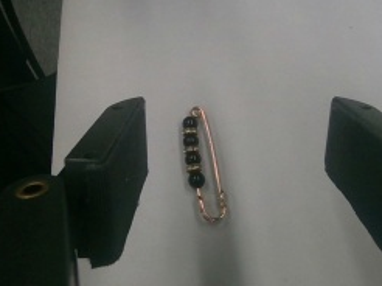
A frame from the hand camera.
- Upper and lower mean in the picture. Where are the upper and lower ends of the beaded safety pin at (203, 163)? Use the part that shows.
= (191, 107) and (214, 222)
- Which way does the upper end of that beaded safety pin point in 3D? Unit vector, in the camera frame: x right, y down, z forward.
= [-0.18, -0.94, 0.29]
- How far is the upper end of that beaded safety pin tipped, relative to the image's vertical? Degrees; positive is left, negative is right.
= 11
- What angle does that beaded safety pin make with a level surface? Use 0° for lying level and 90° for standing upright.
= 2 degrees
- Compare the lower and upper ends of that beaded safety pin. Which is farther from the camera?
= Upper
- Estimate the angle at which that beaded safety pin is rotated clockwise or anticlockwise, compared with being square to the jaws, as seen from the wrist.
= 15 degrees anticlockwise
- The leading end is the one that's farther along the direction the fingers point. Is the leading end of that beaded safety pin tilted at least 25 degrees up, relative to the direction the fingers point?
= Yes
